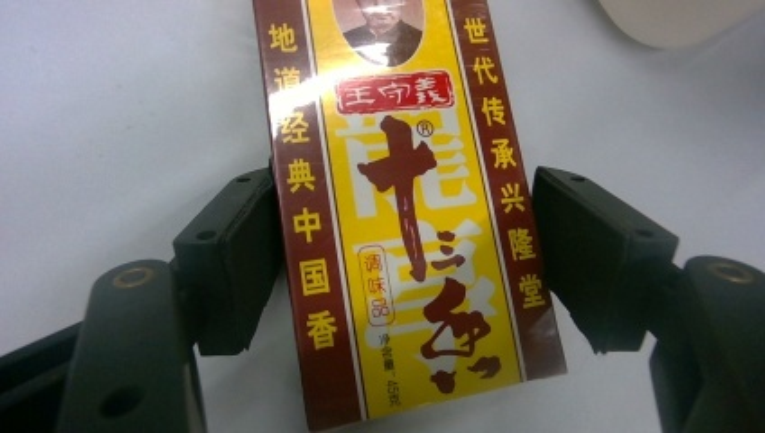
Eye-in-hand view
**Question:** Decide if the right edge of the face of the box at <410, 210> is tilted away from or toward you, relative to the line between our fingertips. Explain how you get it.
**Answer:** Normal (right, down, forward): [0.14, -0.17, -0.98]
Line between the fingertips: [1.00, 0.00, 0.00]
Result: away

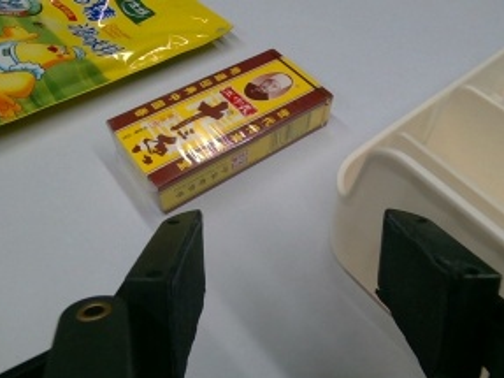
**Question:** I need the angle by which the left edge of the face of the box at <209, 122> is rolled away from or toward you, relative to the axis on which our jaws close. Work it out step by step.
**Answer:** Normal (right, down, forward): [0.02, -0.60, -0.80]
Line between the fingertips: [1.00, 0.01, -0.01]
Result: toward by 2 degrees

